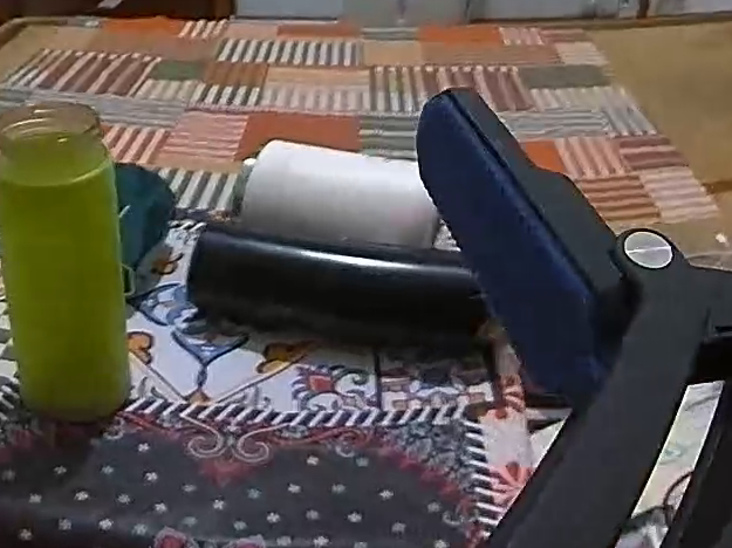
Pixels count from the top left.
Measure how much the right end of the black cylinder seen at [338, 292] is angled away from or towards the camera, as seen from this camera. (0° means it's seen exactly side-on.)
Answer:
towards by 8 deg
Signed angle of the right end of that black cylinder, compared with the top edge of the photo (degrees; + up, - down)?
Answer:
-7
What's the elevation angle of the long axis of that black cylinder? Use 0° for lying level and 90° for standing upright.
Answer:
1 deg
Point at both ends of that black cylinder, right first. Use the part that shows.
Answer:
[490, 305] and [187, 267]
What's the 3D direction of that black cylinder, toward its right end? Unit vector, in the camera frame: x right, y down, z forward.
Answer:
x=0.98, y=0.15, z=-0.10
